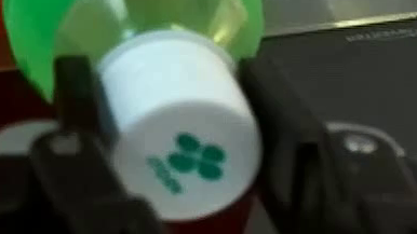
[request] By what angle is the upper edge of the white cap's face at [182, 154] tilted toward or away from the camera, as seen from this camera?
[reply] Toward by 36°.
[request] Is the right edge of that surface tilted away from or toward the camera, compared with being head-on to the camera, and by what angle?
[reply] Away by 8°.
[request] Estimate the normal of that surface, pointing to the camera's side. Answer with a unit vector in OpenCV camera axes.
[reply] x=0.14, y=0.55, z=-0.82
